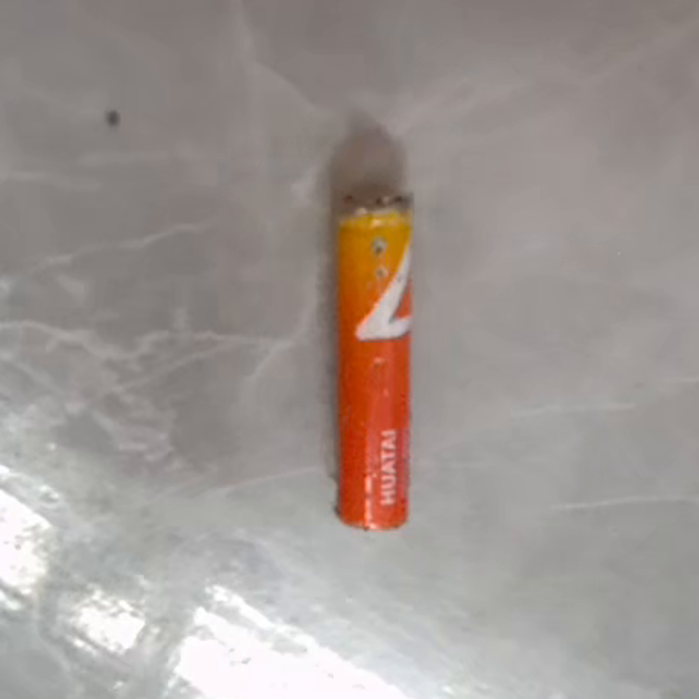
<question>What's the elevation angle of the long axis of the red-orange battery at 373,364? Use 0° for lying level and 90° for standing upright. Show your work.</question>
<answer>Ends: upper 372,196; lower 373,528
Axis, lower to upper (right, down, forward): [-0.01, -0.95, -0.31]
Up: [0.08, 0.29, -0.95]
Result: 1 deg</answer>
